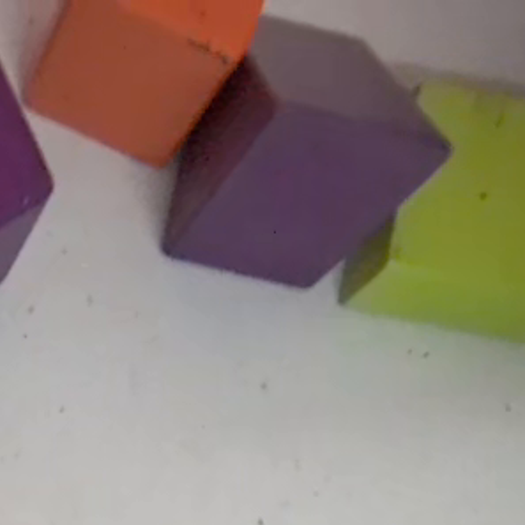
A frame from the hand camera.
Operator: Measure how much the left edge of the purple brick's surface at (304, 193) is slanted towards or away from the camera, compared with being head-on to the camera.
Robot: 8° away
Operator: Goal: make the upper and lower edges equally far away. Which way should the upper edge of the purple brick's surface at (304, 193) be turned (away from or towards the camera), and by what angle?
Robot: turn it 58° away from the camera
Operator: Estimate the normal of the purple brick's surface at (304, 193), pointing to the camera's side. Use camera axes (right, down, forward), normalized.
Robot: x=-0.09, y=0.86, z=-0.50
